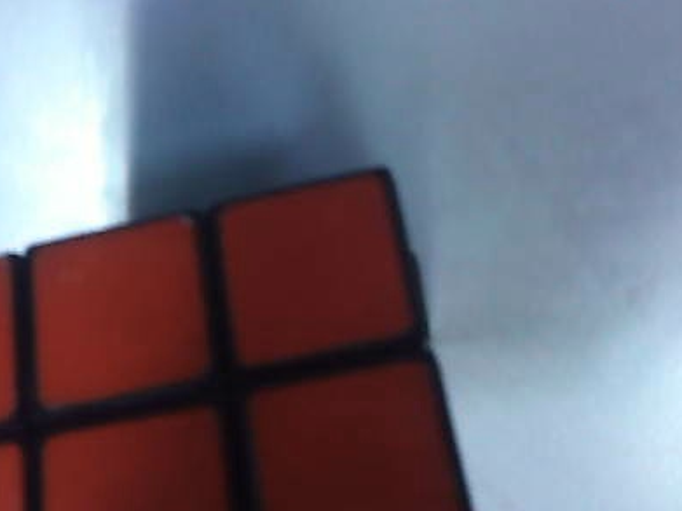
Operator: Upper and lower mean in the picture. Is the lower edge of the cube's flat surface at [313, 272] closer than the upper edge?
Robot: yes
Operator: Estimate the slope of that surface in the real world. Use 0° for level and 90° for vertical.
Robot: 56°
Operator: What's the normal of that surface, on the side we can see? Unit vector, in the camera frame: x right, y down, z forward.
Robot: [-0.07, -0.36, -0.93]
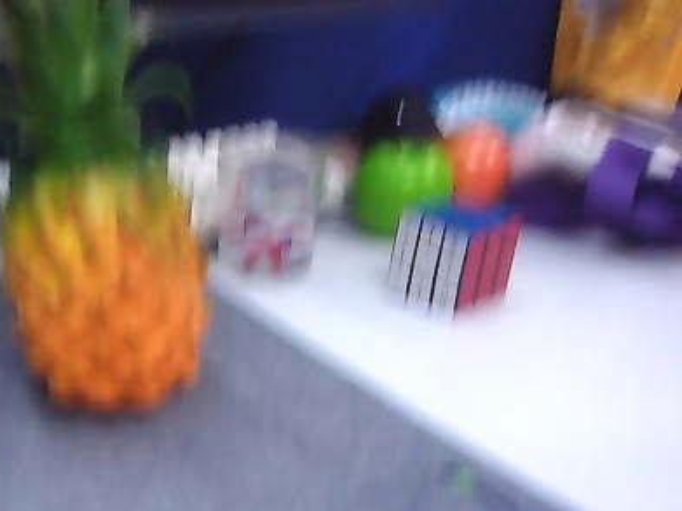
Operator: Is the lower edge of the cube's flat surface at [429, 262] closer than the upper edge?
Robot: no
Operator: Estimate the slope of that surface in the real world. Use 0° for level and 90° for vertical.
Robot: 90°
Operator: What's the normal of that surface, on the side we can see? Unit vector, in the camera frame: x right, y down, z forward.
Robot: [-0.68, 0.17, -0.71]
